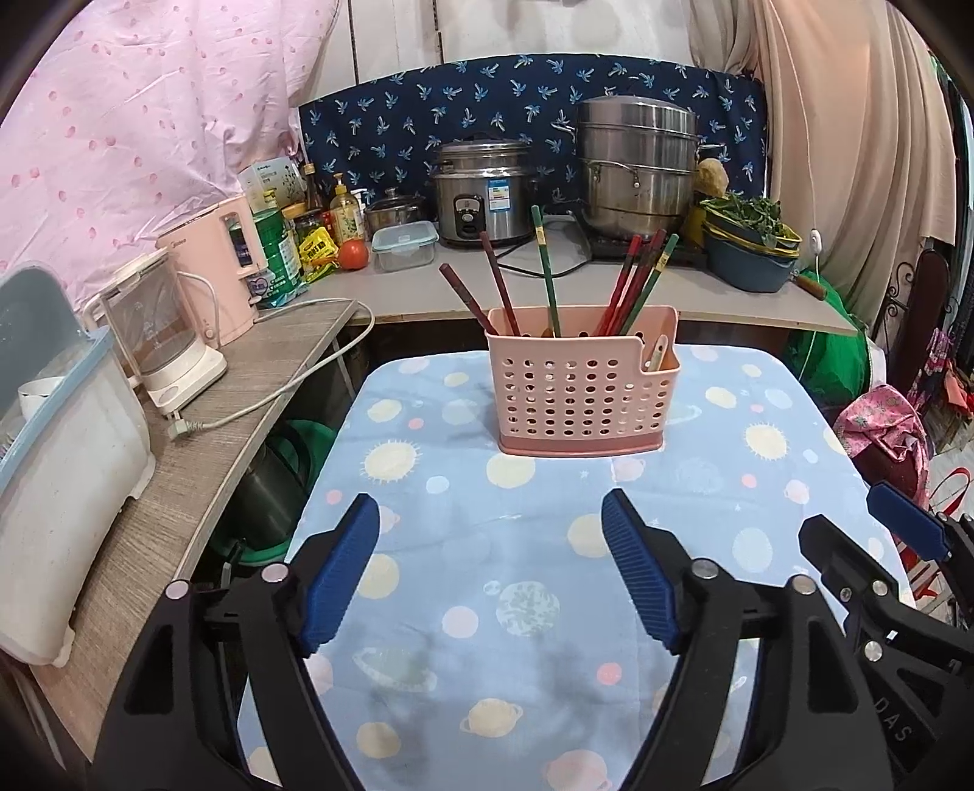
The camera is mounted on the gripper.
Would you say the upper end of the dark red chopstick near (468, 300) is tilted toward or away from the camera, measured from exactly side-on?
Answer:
Toward the camera.
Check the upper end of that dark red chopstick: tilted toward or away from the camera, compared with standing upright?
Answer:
Toward the camera.
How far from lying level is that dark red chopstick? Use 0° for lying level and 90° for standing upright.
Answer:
64 degrees.
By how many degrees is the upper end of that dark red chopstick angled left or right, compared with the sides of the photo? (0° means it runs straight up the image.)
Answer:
36 degrees left.
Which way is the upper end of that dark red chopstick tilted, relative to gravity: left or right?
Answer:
Left.
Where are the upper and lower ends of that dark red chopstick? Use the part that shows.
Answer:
(442, 264) and (495, 336)
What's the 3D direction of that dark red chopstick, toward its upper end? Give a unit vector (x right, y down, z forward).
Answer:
x=-0.46, y=-0.52, z=-0.71
